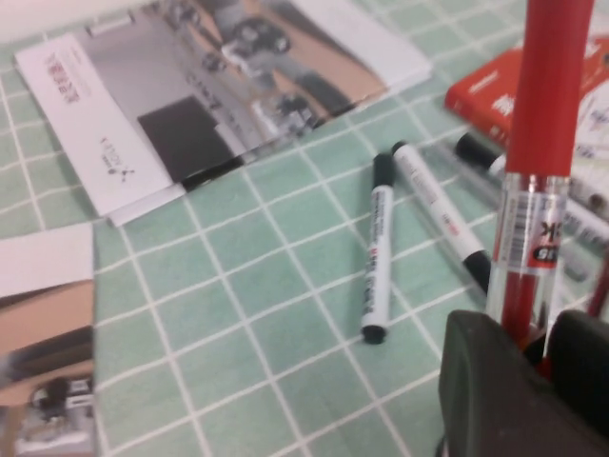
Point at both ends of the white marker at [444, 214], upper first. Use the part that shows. [396, 144] and [495, 287]
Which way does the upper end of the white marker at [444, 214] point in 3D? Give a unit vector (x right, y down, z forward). x=-0.35, y=-0.73, z=0.58
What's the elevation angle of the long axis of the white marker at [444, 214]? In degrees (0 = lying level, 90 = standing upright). 2°
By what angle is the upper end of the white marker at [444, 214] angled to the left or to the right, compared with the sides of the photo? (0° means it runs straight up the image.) 35° to the left
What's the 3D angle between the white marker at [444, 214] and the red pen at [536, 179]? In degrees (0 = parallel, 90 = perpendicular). 55°
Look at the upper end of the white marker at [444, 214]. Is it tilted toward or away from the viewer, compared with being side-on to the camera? away from the viewer
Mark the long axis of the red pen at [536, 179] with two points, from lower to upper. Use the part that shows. [510, 345] and [563, 0]
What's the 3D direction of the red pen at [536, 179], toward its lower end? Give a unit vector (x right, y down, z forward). x=-0.06, y=0.98, z=0.21
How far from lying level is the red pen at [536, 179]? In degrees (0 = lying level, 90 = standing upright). 48°
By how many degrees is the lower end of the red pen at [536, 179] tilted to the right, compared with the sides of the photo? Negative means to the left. -9
